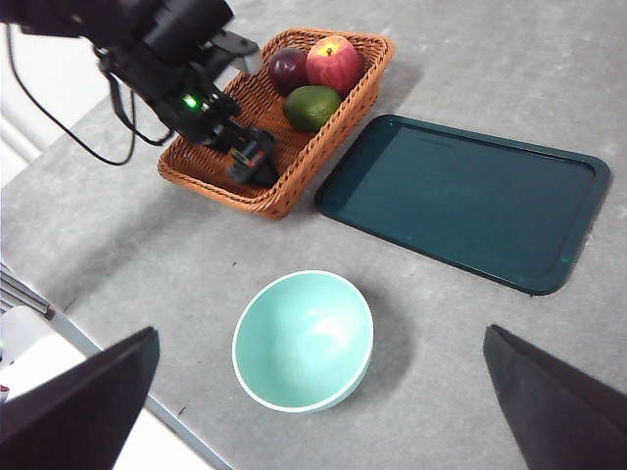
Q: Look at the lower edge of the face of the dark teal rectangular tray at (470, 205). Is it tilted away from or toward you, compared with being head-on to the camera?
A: Toward
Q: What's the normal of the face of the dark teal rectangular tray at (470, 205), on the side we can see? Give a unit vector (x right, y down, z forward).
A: [-0.29, -0.56, -0.77]
